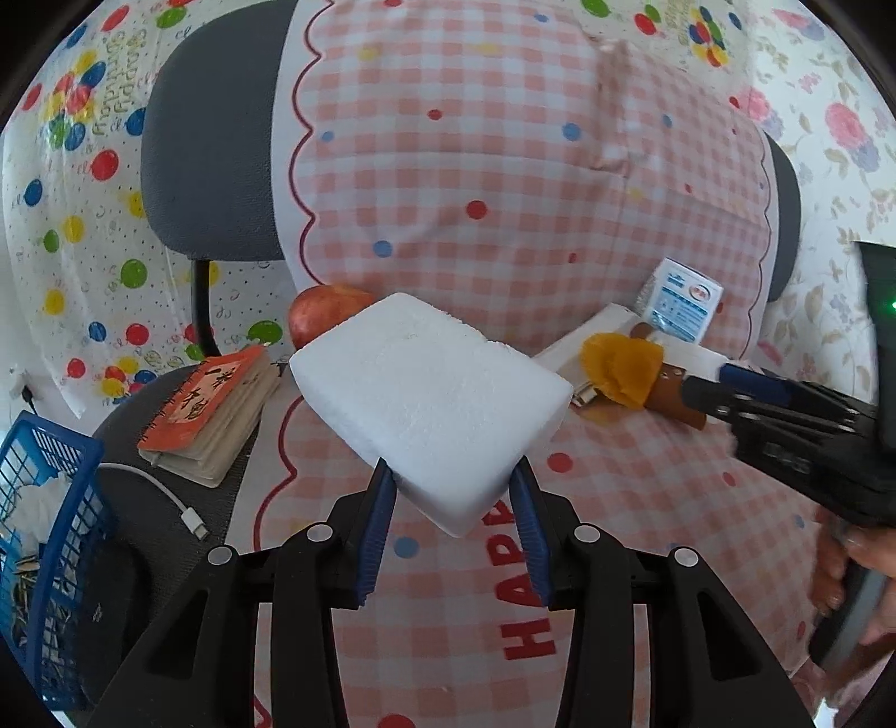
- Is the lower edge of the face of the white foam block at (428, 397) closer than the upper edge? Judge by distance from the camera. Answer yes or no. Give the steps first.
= Normal (right, down, forward): [-0.01, -0.68, -0.73]
Result: yes
